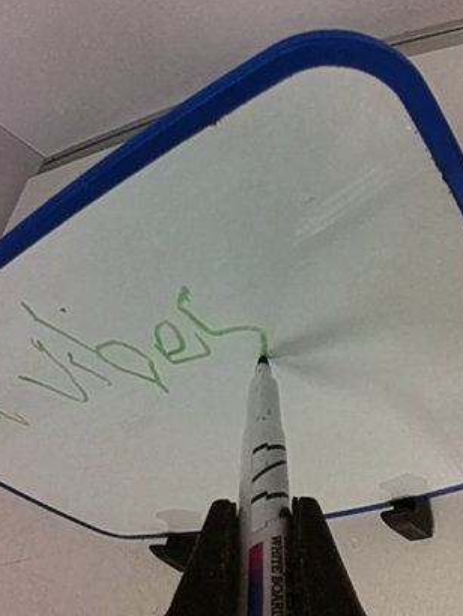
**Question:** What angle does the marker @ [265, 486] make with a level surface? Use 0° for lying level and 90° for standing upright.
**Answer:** 31°

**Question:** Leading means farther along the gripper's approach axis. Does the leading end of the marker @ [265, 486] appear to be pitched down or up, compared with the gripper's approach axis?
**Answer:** down

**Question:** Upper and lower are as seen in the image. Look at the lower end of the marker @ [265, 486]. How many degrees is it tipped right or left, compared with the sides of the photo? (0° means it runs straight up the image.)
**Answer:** right by 1°

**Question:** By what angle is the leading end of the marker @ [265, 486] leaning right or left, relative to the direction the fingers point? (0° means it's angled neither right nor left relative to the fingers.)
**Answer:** left by 1°

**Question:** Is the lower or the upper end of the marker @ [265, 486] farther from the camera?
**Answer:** upper

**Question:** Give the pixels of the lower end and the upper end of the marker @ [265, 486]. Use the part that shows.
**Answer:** [268, 615] and [262, 356]

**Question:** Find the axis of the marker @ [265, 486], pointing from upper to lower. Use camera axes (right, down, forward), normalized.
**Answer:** [-0.05, 0.39, -0.92]

